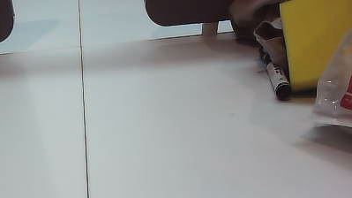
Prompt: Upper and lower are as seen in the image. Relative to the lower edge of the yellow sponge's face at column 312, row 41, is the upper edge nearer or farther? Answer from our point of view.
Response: Farther.

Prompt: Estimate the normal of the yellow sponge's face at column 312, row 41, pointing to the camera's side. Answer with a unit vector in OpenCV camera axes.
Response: x=-0.28, y=-0.38, z=-0.88

